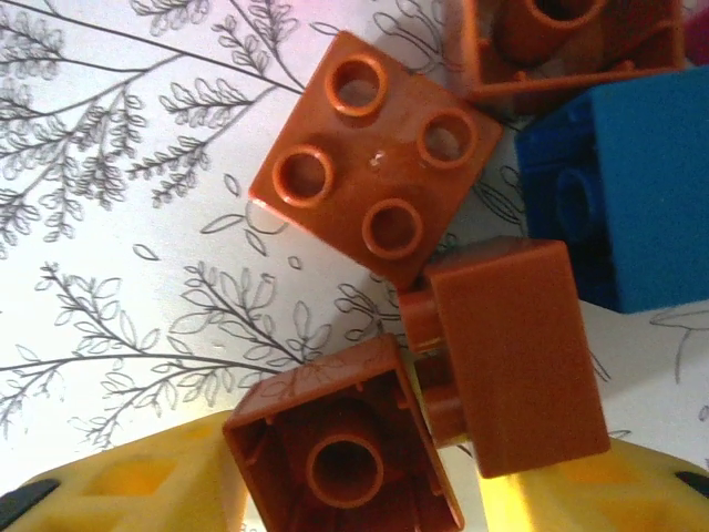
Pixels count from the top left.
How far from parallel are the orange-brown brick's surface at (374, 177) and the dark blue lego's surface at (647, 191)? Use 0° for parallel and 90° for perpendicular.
8 deg
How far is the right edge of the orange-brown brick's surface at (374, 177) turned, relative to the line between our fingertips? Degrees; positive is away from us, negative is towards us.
-4
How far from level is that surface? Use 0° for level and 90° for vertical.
8 deg
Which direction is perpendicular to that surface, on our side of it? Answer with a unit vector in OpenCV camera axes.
x=-0.08, y=-0.03, z=-1.00
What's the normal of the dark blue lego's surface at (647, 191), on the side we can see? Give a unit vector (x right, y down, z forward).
x=-0.03, y=0.10, z=-0.99
